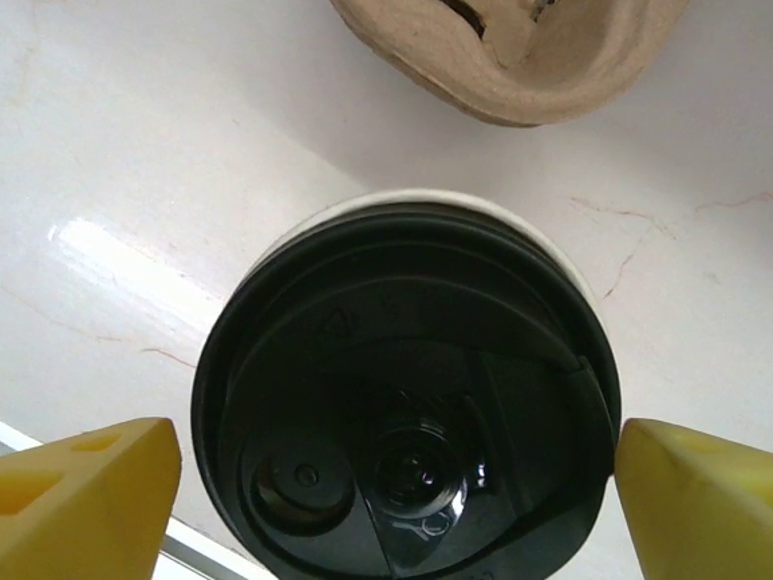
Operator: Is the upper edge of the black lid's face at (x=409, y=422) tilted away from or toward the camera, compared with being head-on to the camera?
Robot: Toward.
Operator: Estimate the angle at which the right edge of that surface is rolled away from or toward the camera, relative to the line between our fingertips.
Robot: 1° toward.
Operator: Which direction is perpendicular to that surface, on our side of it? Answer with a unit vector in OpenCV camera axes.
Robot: [-0.03, 0.24, -0.97]
